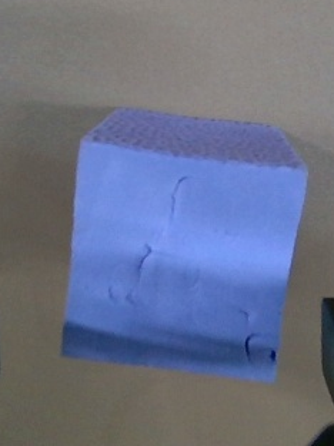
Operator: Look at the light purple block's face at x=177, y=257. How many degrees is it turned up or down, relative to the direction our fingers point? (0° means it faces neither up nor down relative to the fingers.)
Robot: 1 deg down
